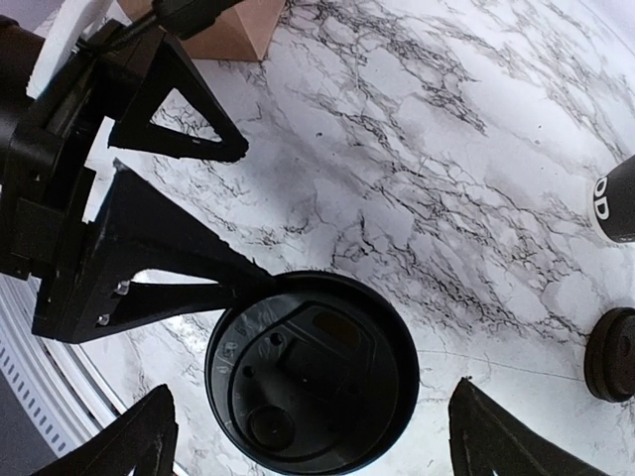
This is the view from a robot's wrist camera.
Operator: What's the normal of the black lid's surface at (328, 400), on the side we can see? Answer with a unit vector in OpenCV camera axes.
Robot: x=-0.18, y=-0.19, z=-0.97
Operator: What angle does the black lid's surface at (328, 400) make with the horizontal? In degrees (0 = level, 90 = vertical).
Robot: 9 deg.
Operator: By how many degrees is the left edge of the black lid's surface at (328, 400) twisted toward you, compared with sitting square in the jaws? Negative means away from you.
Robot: -11
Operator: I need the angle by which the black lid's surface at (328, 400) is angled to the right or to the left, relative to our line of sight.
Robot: To the left by 9 deg.
